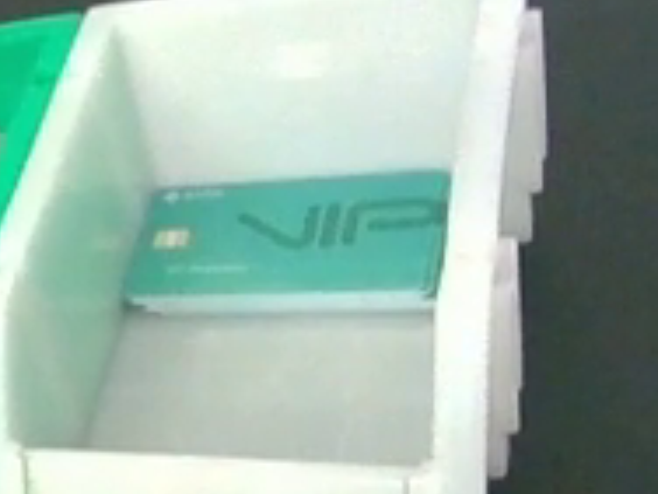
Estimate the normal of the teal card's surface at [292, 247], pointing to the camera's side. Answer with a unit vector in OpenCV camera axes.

[-0.11, -0.72, -0.69]

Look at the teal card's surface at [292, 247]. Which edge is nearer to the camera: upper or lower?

Lower.

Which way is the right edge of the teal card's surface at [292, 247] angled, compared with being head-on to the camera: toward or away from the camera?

Toward.

